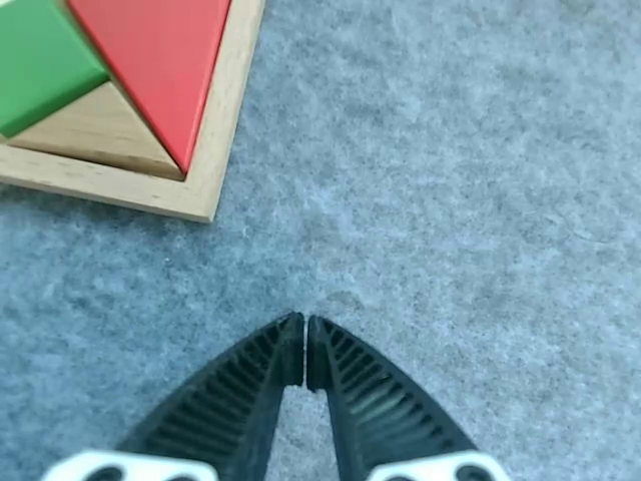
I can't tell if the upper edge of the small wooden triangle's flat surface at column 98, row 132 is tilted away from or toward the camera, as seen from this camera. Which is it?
Away
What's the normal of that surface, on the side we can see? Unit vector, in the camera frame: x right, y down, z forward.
[0.10, -0.16, -0.98]
